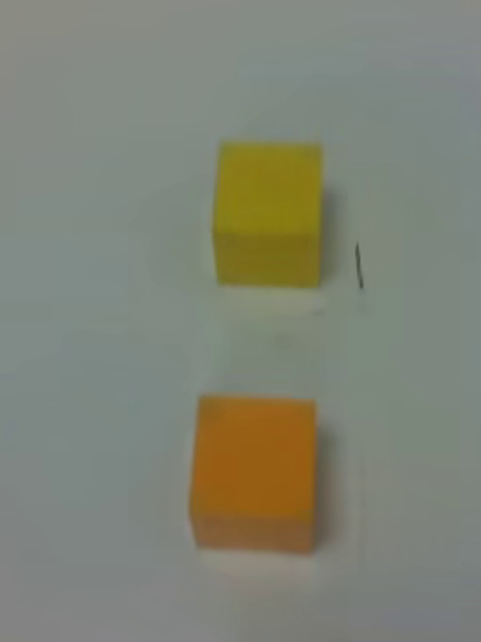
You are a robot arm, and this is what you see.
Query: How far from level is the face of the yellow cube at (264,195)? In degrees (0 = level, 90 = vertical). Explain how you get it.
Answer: Normal (right, down, forward): x=-0.01, y=-0.44, z=-0.90
Up: x=-0.03, y=-0.48, z=-0.87
Result: 3°
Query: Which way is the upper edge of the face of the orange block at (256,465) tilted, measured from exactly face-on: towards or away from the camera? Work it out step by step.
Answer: Normal (right, down, forward): x=-0.01, y=-0.41, z=-0.91
Result: Away
